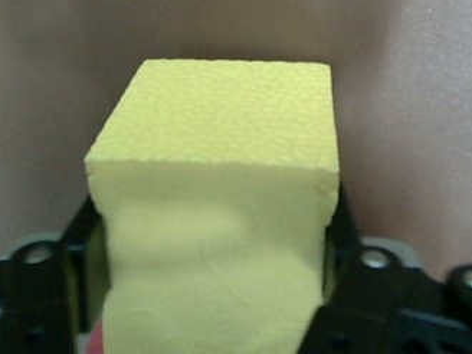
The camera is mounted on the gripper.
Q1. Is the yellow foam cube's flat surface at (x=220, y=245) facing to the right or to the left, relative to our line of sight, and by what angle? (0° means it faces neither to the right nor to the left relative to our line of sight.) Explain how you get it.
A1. Normal (right, down, forward): x=-0.07, y=0.57, z=-0.82
Result: left by 7°

